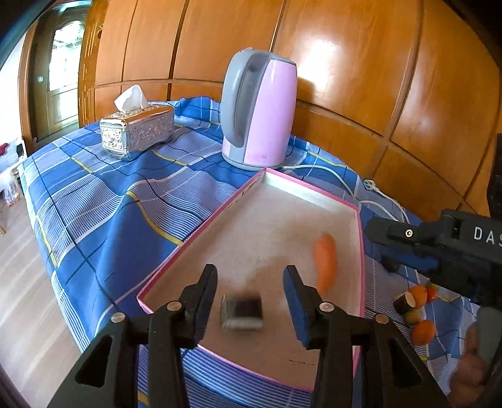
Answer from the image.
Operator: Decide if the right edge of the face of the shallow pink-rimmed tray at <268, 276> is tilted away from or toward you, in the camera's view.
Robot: Away.
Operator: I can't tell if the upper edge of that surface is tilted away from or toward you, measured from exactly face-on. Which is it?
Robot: Away.
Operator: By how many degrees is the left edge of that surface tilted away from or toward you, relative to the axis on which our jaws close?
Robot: 11° toward.
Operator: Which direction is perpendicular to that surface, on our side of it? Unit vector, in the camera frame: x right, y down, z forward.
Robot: (0.21, -0.79, -0.58)
